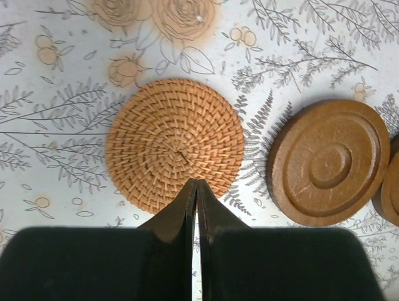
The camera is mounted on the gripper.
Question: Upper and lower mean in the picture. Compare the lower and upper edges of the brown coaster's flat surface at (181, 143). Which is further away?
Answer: lower

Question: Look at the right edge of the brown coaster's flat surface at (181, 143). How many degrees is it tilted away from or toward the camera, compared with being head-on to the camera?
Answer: away by 8°

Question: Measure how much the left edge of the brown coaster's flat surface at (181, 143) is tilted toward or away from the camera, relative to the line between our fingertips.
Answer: toward by 12°

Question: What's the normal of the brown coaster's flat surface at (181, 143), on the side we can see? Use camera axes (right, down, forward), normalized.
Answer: (0.20, 0.25, -0.95)

